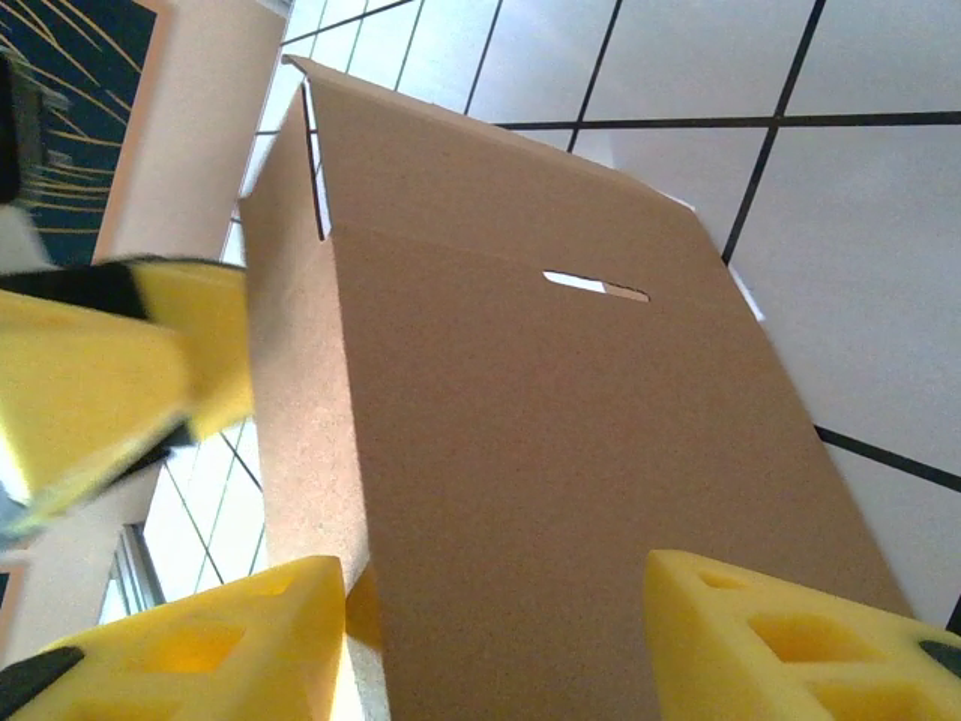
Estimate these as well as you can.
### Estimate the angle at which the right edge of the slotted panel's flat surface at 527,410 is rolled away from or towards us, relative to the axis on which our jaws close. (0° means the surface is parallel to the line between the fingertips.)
31 degrees away

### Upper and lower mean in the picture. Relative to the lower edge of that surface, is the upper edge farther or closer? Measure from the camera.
farther

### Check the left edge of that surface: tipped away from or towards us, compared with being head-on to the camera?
towards

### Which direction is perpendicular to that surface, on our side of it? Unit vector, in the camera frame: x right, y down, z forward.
(0.49, -0.56, -0.66)

